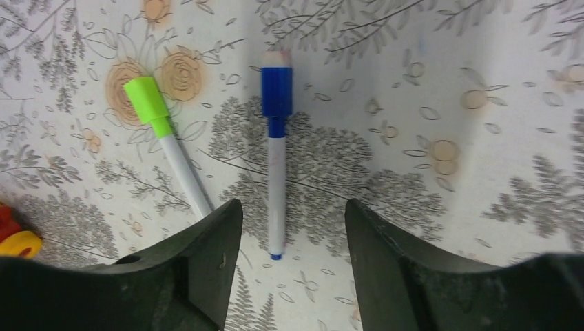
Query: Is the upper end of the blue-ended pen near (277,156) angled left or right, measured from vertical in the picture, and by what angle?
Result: 0°
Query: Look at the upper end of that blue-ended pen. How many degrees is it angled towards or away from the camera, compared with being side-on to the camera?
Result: 21° towards the camera
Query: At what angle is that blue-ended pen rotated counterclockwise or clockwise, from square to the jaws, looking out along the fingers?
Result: 2° clockwise
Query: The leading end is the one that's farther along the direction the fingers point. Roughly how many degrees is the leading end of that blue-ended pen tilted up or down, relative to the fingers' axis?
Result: 61° up
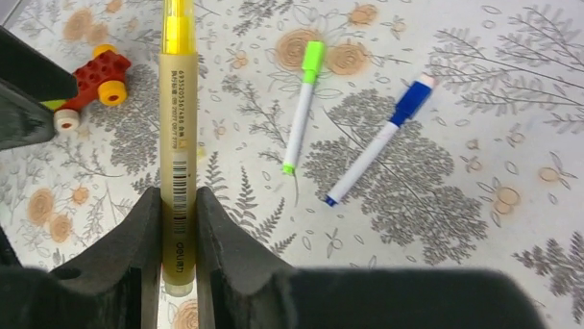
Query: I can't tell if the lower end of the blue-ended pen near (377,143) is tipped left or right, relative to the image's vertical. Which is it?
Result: left
